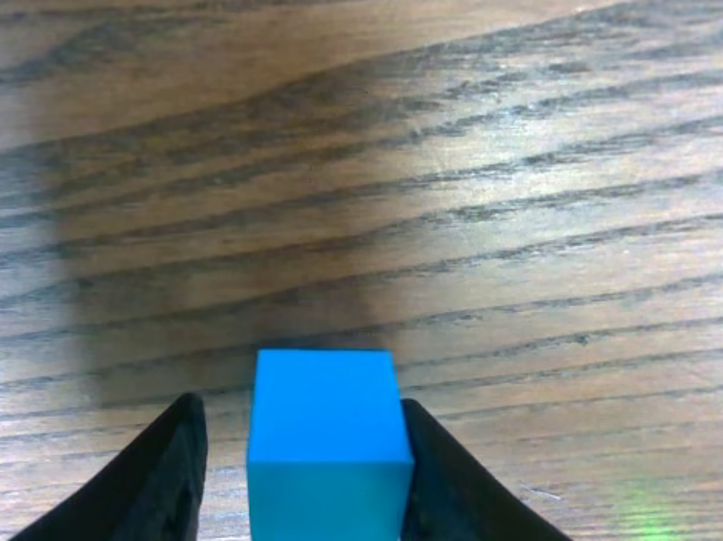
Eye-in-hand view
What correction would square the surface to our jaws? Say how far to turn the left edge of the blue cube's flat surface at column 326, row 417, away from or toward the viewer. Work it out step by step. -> Normal (right, down, forward): [0.09, -0.84, -0.53]
Line between the fingertips: [0.99, 0.02, 0.12]
Result: 0 deg
